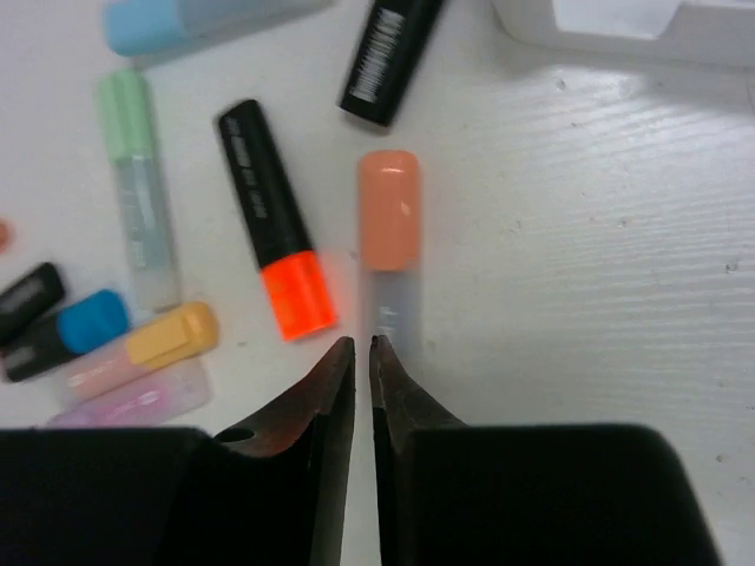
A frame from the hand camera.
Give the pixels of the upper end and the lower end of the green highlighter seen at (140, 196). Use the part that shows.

(116, 68) and (161, 311)

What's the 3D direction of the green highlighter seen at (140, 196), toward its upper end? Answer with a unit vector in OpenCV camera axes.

(-0.11, -0.98, -0.16)

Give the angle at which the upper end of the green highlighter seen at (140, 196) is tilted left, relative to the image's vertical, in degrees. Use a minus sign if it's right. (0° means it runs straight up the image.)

10

